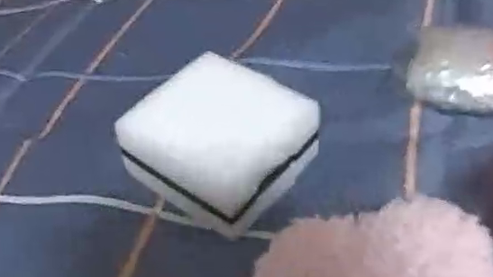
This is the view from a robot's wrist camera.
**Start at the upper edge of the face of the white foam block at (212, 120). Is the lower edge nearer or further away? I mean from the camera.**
Nearer

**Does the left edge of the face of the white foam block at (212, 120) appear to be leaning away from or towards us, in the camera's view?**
Away

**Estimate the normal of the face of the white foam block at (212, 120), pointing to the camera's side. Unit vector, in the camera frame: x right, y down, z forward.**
(-0.09, -0.62, -0.78)

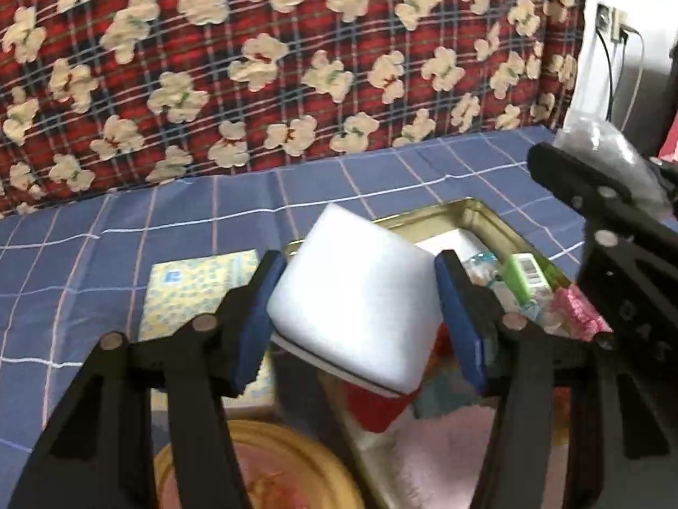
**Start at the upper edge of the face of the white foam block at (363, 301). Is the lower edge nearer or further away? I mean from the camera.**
Nearer

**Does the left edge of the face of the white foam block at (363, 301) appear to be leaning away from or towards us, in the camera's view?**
Towards

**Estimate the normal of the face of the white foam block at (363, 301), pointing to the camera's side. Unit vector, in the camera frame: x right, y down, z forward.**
(0.24, -0.38, -0.89)

